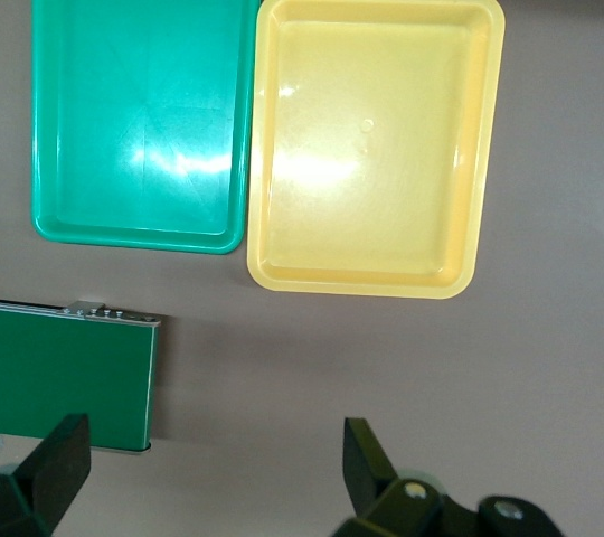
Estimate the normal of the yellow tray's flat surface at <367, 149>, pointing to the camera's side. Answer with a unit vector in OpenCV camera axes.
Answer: [0.08, 0.14, -0.99]
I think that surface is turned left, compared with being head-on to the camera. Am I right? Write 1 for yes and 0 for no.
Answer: 0
